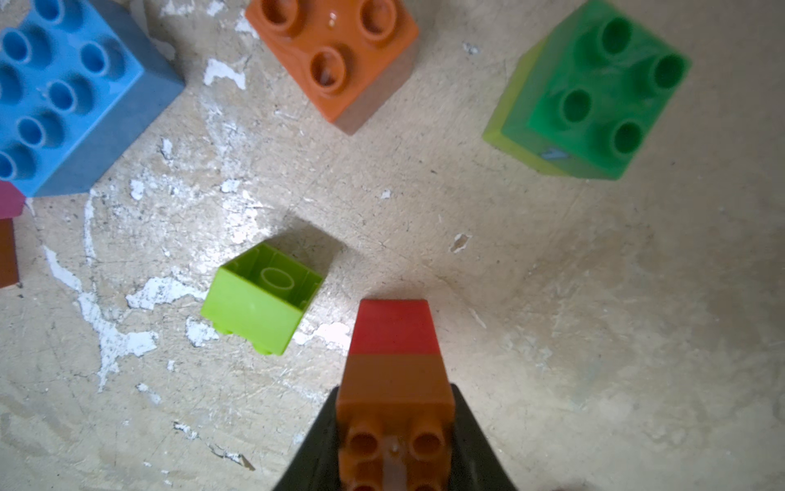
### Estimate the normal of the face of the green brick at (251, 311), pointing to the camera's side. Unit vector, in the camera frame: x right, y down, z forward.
[0.01, 0.25, -0.97]

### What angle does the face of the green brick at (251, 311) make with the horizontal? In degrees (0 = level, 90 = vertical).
1 deg

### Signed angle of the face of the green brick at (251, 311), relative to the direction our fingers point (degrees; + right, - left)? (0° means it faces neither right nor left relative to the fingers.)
1

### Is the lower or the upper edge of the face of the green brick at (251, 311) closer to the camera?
The upper edge

